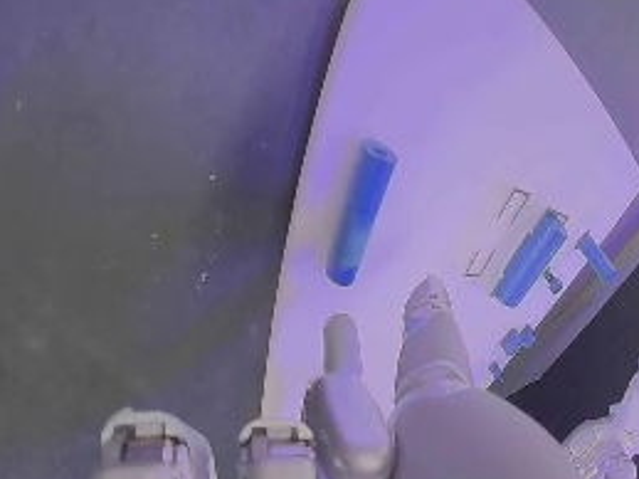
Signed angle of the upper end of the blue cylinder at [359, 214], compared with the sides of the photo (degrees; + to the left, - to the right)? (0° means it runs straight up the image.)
-17
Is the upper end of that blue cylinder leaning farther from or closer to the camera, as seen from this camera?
Closer.
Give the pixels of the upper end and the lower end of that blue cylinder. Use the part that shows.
[382, 143] and [338, 284]
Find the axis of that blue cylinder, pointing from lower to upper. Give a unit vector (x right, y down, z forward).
x=0.24, y=-0.82, z=-0.51
